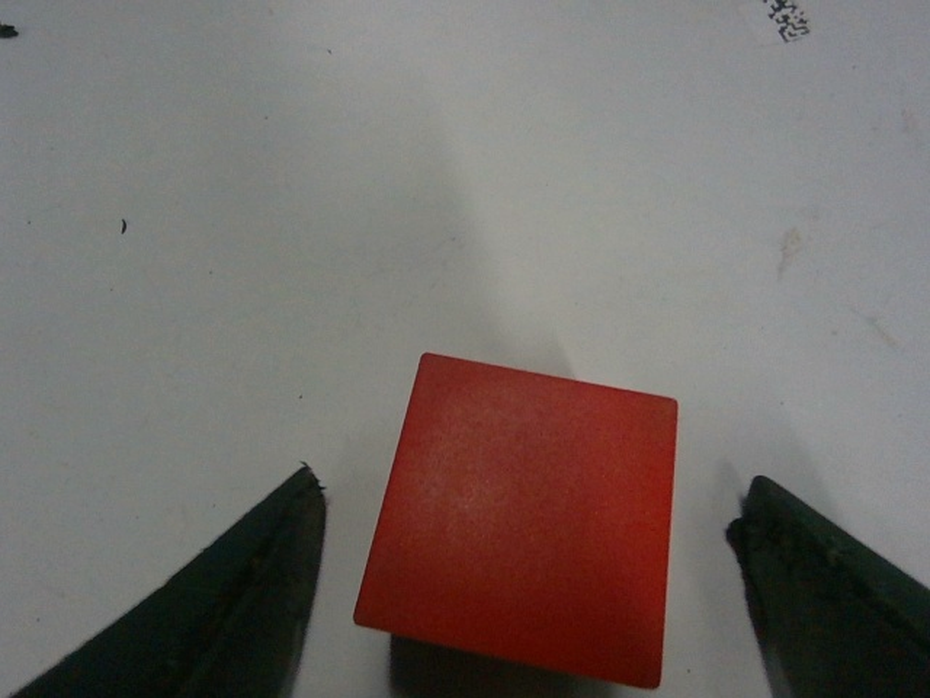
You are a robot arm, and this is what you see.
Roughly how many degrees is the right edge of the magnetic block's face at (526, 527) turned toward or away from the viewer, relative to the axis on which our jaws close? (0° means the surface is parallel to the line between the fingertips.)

1° toward

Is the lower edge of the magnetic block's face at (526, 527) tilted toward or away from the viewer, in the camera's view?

toward

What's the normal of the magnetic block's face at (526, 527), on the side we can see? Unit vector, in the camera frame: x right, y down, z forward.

[-0.04, -0.43, -0.90]

